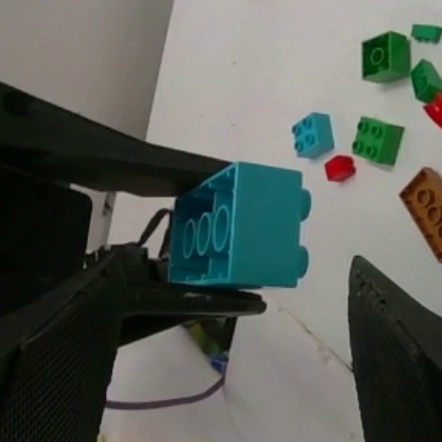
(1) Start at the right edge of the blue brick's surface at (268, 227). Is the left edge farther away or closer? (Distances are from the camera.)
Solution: closer
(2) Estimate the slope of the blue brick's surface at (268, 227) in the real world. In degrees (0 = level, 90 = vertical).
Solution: 74 degrees
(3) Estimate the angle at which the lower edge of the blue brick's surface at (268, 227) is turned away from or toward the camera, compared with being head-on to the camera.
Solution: toward by 7 degrees
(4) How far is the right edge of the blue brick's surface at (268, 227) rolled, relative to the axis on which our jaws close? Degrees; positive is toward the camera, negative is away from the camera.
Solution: -18
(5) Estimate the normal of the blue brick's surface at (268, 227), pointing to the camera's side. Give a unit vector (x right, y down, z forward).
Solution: (0.25, -0.12, -0.96)
